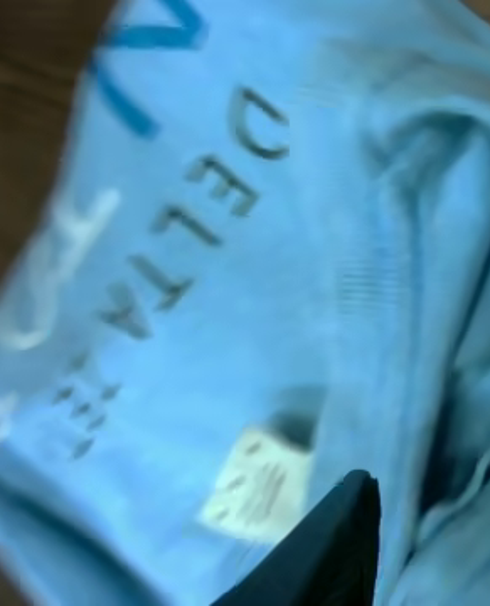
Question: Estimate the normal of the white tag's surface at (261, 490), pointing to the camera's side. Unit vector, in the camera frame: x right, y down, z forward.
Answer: (-0.69, 0.07, -0.72)

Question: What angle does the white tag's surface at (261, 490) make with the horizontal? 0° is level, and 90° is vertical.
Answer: 4 degrees

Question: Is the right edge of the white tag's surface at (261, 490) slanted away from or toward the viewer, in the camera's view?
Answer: toward

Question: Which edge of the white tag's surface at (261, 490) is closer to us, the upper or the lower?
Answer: upper

